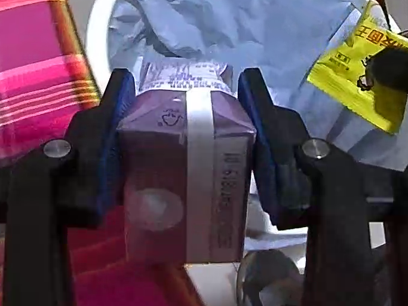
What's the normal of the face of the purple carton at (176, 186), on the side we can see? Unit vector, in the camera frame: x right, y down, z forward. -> (-0.01, 0.47, -0.89)
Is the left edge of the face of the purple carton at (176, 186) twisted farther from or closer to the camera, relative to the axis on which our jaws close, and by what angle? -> farther from the camera by 4 degrees
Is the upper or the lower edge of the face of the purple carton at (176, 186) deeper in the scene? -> the lower edge
